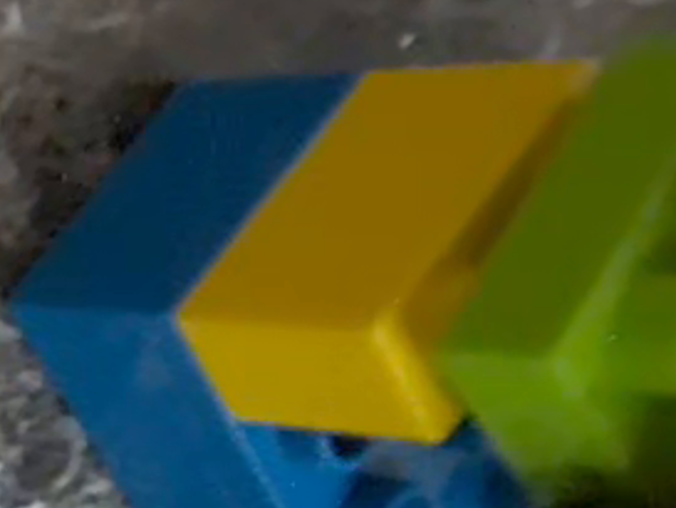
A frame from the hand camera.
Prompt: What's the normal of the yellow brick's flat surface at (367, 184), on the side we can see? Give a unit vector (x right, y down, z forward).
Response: x=-0.31, y=-0.66, z=-0.68

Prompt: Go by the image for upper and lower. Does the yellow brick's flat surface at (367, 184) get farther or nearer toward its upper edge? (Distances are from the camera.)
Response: Farther

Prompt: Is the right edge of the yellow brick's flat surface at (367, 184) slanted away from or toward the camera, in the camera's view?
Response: Toward the camera

